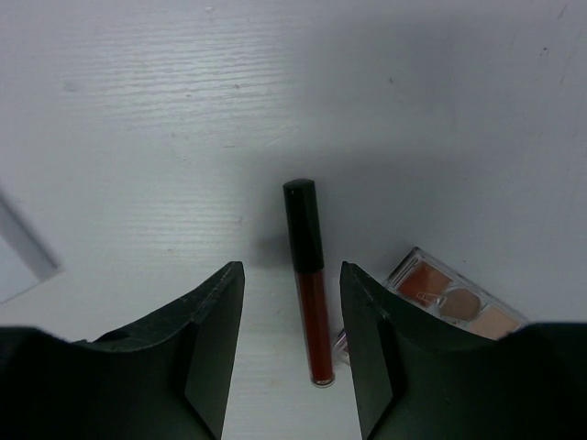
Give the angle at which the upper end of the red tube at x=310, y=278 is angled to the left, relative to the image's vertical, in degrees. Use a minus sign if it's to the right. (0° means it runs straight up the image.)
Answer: 7
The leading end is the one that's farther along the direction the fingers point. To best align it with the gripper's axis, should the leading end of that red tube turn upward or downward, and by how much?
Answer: turn it down by 65 degrees
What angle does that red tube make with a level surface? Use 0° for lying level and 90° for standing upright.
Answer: 3 degrees
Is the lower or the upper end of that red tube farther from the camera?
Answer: lower
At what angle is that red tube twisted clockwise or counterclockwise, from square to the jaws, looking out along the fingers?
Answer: CCW by 7 degrees
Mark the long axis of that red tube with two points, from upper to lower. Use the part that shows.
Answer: x=298, y=179 and x=322, y=386
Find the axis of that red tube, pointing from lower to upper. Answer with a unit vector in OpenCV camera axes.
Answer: (-0.12, -0.91, -0.40)
